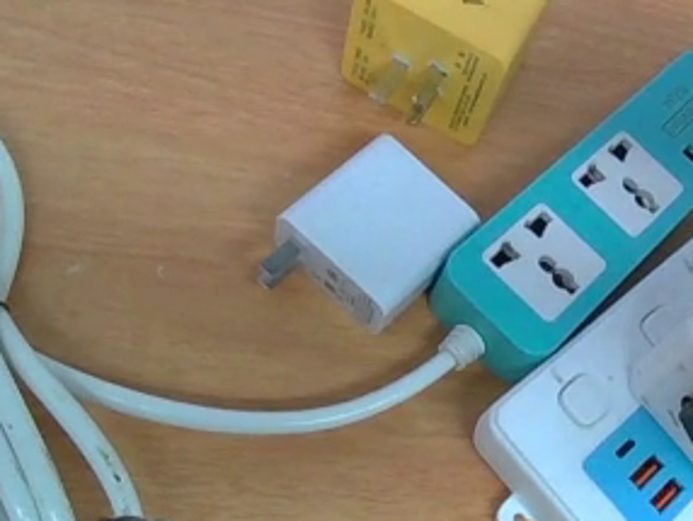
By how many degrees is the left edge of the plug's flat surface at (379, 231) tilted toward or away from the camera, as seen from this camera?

7° toward.

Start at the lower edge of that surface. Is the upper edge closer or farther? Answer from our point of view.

Farther.

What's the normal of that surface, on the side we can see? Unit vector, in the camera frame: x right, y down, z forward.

[0.08, -0.40, -0.91]

